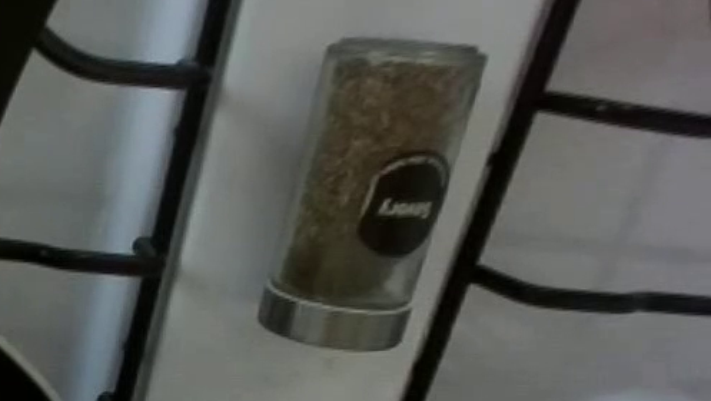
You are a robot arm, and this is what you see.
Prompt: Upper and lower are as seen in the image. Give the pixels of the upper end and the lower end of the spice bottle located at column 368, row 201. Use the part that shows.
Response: column 411, row 40 and column 328, row 347

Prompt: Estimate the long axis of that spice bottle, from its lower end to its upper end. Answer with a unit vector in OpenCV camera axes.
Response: x=0.18, y=-0.97, z=-0.14

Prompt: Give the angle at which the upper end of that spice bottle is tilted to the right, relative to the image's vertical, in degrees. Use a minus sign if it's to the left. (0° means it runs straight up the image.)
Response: 15

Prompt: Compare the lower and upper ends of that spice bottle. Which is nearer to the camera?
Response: Upper

